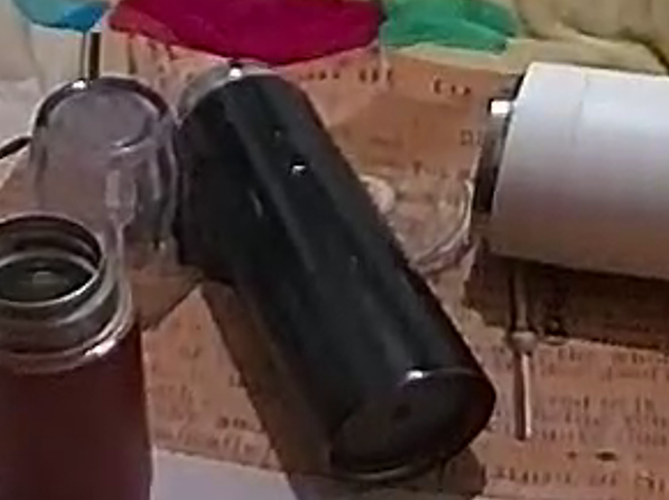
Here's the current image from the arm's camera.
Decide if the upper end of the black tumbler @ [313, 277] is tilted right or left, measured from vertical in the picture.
Left
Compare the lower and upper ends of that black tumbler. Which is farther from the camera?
Upper
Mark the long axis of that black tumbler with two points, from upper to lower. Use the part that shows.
[195, 83] and [435, 466]
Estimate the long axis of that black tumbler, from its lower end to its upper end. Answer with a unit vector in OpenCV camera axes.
x=-0.40, y=-0.64, z=0.66
